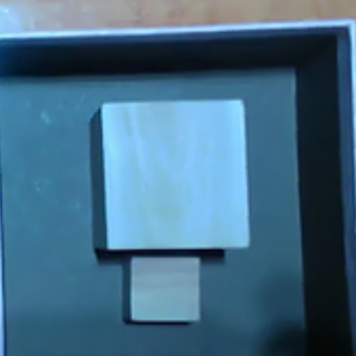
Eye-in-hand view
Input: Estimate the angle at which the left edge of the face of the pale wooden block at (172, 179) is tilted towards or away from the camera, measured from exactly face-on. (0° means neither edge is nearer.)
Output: 7 degrees towards the camera.
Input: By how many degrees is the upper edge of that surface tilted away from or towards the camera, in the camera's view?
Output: 0 degrees.
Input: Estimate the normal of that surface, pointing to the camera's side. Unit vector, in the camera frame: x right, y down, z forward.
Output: (0.12, 0.00, -0.99)
